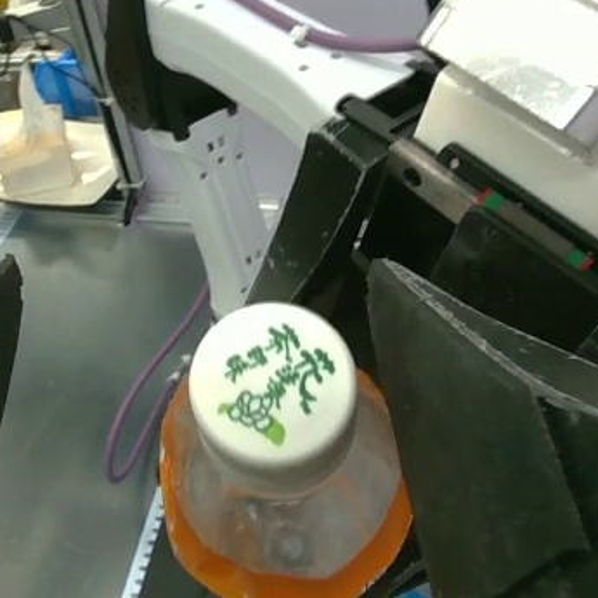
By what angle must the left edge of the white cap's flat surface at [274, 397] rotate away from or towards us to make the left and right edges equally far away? turn it 2° towards us
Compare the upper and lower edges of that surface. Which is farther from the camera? the upper edge
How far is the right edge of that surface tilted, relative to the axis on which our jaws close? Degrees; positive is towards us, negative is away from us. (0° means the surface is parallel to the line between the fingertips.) 7
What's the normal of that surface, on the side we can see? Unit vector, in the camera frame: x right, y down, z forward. (0.00, -0.43, -0.90)
